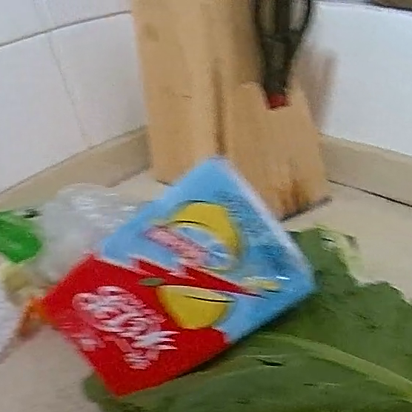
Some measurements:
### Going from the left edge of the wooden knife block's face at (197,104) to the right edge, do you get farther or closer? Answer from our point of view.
Closer.

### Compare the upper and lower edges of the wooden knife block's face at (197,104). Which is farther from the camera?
The lower edge.

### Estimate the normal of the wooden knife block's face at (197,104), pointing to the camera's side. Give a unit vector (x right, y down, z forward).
(-0.71, 0.37, -0.60)

